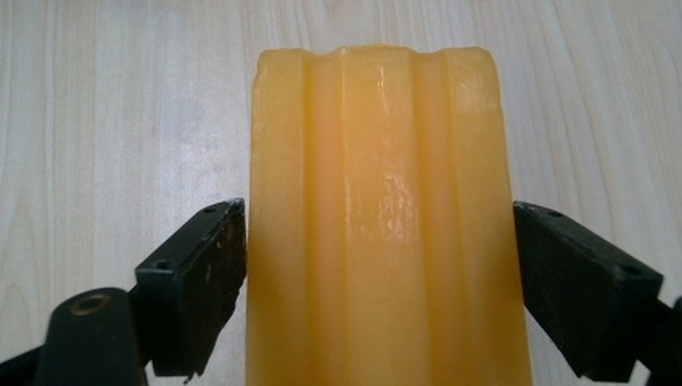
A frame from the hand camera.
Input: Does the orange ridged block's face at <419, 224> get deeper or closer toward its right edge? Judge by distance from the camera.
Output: Deeper.
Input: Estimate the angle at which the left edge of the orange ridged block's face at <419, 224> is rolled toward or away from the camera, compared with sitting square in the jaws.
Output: 5° toward.
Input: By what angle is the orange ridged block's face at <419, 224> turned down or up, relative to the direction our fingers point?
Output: 28° up.
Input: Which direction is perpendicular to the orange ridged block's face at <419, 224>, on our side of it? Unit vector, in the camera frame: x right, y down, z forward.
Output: (0.09, -0.18, -0.98)
